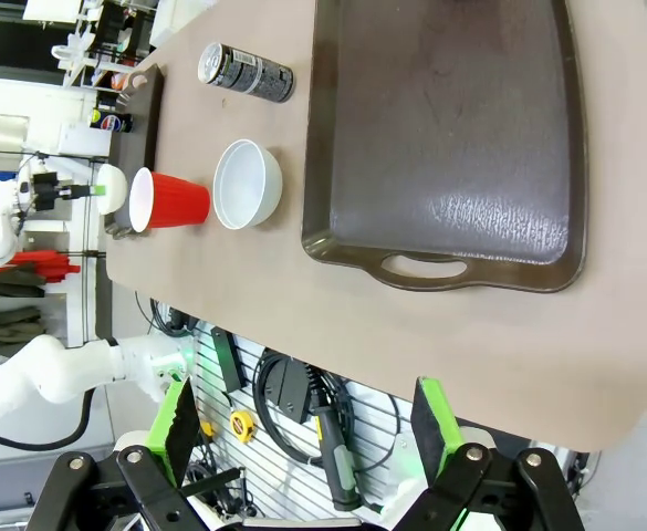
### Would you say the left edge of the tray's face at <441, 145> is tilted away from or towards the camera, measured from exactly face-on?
away

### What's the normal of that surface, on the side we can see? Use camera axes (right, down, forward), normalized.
[-0.68, 0.01, -0.73]

